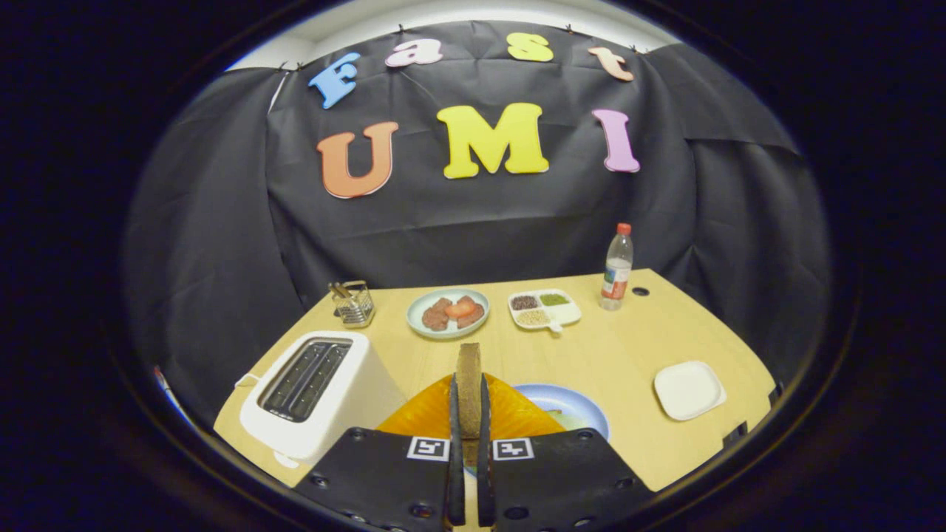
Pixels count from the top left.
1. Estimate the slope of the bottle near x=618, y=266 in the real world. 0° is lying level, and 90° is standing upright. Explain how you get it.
Ends: lower x=608, y=310; upper x=623, y=222
Axis, upper to lower (right, down, forward): [0.02, 0.96, 0.28]
Up: [-0.09, -0.93, -0.36]
Result: 84°.
